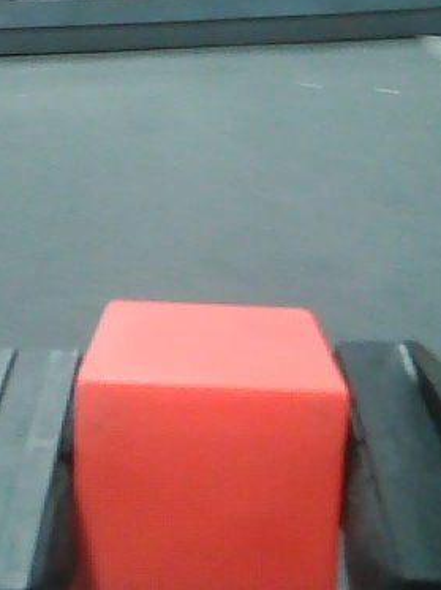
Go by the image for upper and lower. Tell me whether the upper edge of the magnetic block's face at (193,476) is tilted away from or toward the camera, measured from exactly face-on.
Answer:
toward the camera
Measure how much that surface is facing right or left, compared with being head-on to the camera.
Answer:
right by 4°
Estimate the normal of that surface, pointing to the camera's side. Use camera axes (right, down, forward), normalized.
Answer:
[0.10, 0.31, -0.94]
